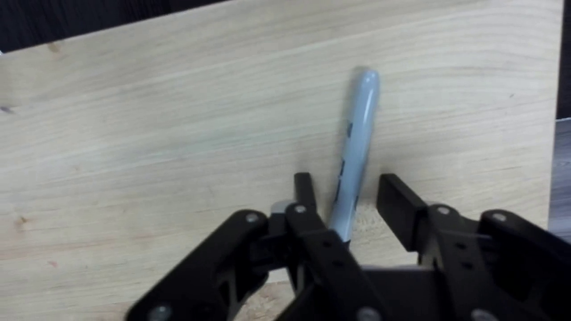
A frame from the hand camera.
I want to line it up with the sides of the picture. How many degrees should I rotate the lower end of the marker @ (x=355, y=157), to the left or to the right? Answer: turn it 11 deg right
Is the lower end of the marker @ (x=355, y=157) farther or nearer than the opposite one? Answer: farther
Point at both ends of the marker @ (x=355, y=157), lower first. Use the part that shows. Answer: (x=338, y=241) and (x=372, y=69)
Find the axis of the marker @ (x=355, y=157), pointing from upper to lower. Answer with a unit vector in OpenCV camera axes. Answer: (-0.12, 0.94, 0.31)
